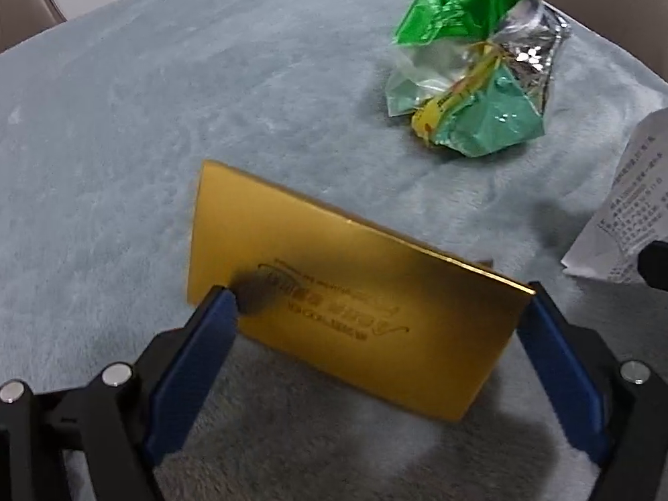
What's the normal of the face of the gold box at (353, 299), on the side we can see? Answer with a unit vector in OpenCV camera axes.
(-0.32, 0.32, -0.89)

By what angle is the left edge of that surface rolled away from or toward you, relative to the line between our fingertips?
away by 14°

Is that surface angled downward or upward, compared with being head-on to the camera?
down

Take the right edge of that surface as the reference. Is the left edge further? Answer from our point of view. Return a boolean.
true

